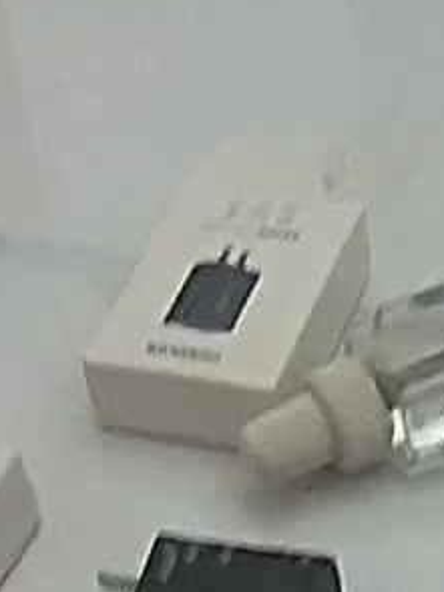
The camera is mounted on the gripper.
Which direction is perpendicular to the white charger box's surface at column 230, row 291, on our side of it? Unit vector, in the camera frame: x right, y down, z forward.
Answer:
(-0.18, -0.75, -0.64)
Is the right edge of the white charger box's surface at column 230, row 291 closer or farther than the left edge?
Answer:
closer
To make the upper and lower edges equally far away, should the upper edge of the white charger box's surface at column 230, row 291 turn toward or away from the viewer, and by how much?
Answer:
turn it toward the viewer by 50 degrees
